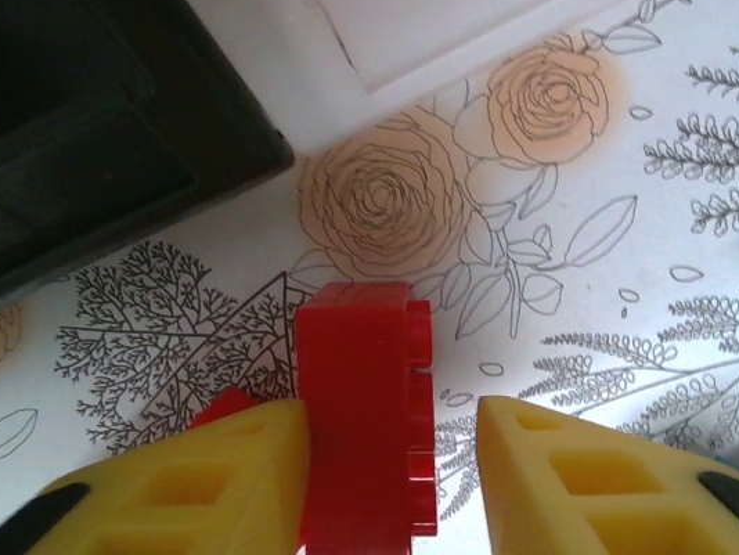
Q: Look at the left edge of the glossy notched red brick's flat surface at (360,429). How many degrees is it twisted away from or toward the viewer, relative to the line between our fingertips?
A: 2 degrees away from the viewer
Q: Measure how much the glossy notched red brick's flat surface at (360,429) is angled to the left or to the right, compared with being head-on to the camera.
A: 6 degrees to the left
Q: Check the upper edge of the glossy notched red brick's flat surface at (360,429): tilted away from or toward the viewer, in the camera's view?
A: toward the viewer
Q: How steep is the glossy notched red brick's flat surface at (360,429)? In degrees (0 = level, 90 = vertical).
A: 2 degrees
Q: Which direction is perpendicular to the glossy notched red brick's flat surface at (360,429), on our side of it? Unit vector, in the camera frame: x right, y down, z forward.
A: (-0.08, 0.13, -0.99)
